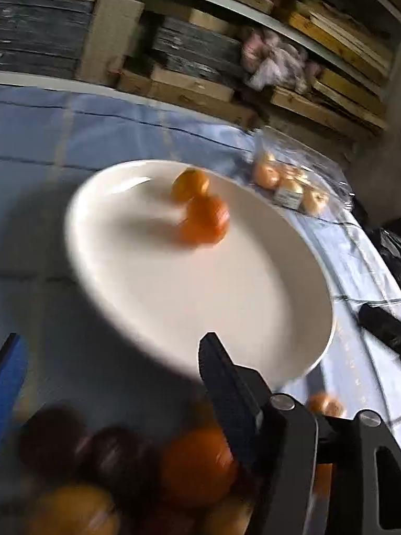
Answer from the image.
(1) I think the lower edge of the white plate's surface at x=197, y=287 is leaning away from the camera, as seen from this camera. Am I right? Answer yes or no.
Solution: No.
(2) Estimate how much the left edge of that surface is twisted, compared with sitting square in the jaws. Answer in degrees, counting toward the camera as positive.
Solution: 13
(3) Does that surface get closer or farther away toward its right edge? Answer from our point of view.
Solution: Farther away.
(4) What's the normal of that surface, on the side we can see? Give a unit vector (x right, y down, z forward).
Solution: x=0.42, y=-0.64, z=-0.65
